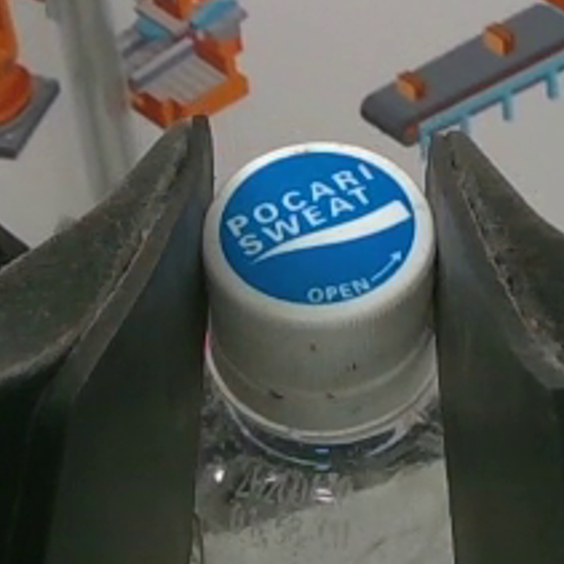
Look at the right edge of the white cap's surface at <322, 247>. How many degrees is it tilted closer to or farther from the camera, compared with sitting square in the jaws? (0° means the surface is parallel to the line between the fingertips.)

1° closer

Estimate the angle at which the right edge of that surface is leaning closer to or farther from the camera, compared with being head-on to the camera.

2° closer

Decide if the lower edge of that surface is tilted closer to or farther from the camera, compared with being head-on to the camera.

closer

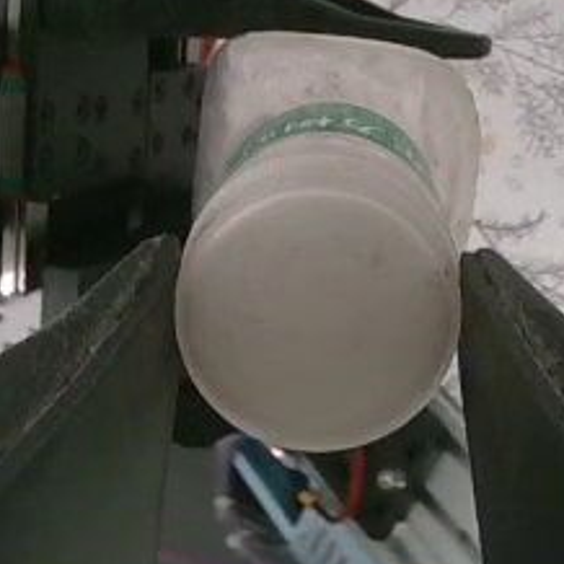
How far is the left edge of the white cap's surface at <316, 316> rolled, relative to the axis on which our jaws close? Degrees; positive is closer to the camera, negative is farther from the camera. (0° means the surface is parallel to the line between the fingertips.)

1

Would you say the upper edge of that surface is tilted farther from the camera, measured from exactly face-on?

no

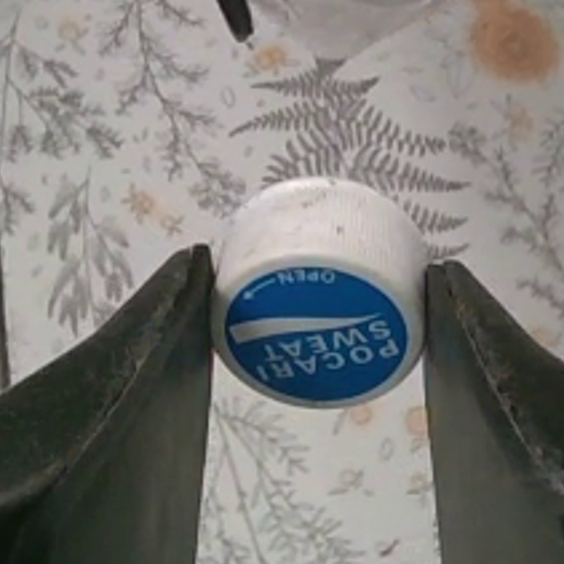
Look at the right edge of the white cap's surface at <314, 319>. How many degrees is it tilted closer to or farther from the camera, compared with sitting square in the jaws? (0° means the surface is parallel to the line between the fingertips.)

2° closer

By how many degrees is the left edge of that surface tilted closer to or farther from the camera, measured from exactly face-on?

4° farther

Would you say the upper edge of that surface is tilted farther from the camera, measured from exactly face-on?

no

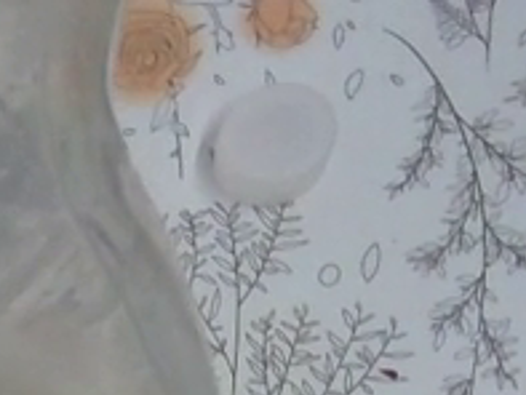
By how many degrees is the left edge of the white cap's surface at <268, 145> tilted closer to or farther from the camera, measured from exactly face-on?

8° closer

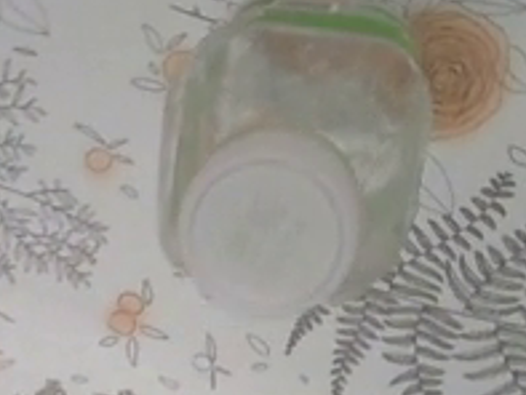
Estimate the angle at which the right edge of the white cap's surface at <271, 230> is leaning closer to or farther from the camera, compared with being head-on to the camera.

4° closer

